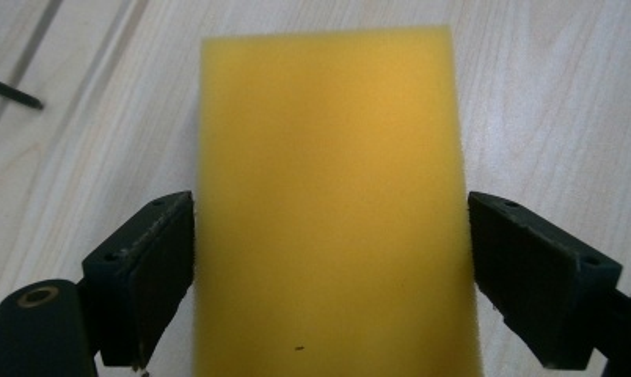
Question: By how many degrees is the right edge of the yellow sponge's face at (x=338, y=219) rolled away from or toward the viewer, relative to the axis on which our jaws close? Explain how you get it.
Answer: Normal (right, down, forward): x=-0.01, y=-0.16, z=-0.99
Line between the fingertips: x=1.00, y=0.00, z=0.05
Result: 3 deg toward the viewer

